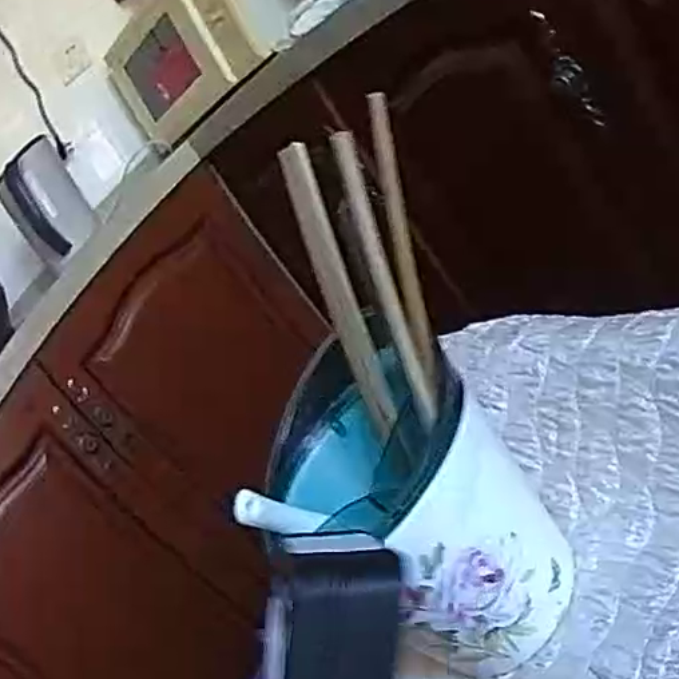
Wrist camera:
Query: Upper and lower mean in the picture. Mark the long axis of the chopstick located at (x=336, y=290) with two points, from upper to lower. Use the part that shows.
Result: (x=292, y=142) and (x=393, y=435)
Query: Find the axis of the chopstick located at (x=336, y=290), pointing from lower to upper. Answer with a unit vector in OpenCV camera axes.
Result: x=-0.40, y=-0.92, z=-0.04
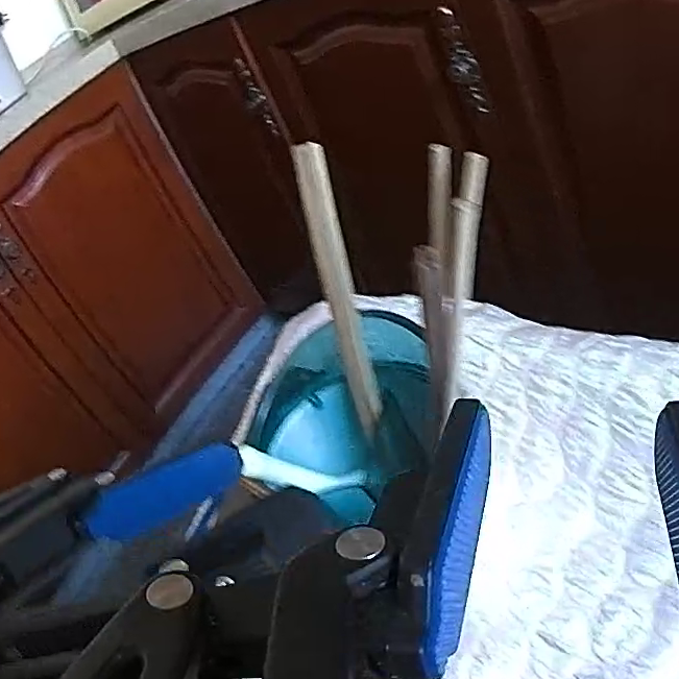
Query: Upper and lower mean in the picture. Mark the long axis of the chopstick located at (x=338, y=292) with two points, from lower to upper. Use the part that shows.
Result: (x=378, y=440) and (x=307, y=142)
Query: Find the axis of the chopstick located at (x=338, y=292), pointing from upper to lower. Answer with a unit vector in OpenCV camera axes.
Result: x=0.24, y=0.92, z=0.30
